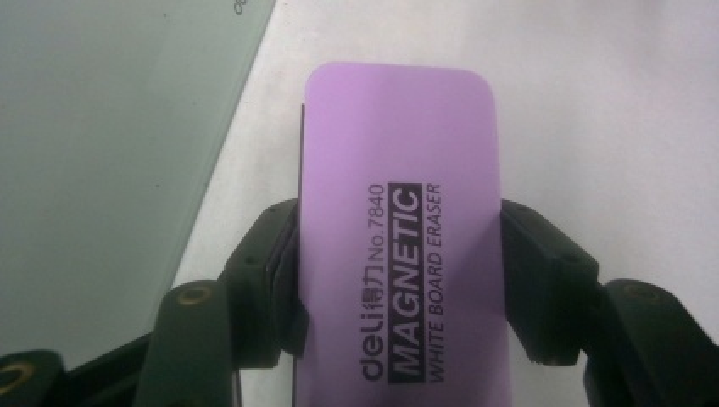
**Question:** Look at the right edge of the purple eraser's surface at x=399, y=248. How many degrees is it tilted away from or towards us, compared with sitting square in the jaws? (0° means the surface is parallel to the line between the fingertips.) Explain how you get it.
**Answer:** Normal (right, down, forward): [0.12, -0.18, -0.98]
Line between the fingertips: [1.00, 0.00, 0.00]
Result: 7° away

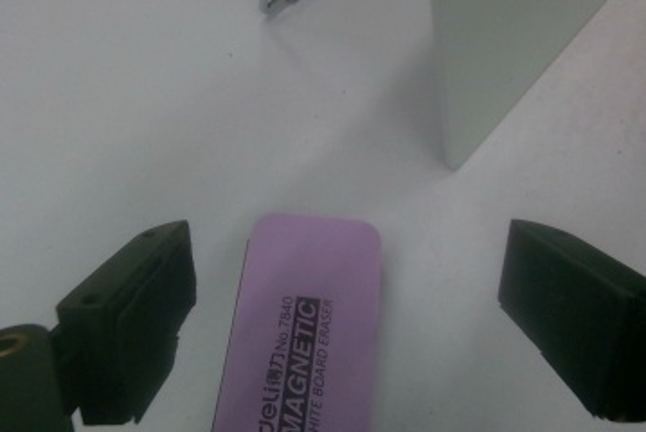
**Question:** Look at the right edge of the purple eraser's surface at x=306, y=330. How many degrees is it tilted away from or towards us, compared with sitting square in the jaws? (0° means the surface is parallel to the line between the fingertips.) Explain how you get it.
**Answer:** Normal (right, down, forward): [0.00, -0.39, -0.92]
Line between the fingertips: [1.00, 0.00, 0.03]
Result: 2° towards

